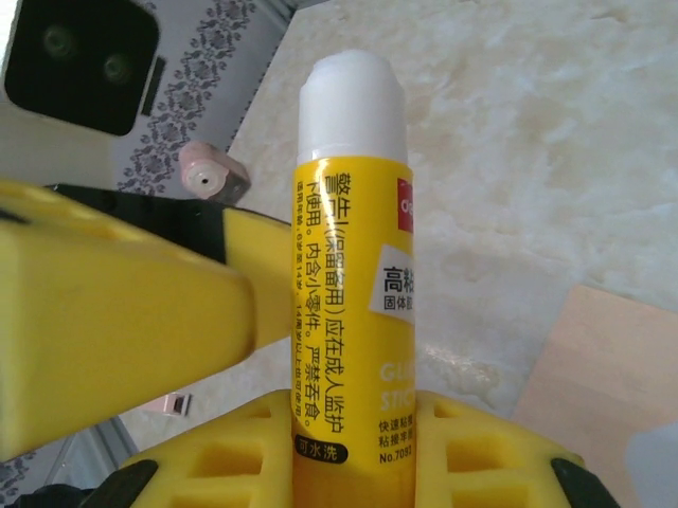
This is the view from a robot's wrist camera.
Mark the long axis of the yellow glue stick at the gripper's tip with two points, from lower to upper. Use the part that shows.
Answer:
(359, 507) and (348, 50)
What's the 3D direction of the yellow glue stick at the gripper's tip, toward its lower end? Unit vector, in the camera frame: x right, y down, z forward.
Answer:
x=0.02, y=0.99, z=-0.11
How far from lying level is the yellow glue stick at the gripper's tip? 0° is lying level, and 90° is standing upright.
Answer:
17 deg
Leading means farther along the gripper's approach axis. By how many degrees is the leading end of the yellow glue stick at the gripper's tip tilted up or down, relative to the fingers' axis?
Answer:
58 deg up
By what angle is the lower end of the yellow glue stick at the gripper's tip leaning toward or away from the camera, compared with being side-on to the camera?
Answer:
5 deg toward the camera
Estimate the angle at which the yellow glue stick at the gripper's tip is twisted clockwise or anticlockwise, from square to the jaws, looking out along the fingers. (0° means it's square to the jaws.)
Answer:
1 deg anticlockwise
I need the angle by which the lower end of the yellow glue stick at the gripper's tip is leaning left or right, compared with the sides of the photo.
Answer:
1 deg right
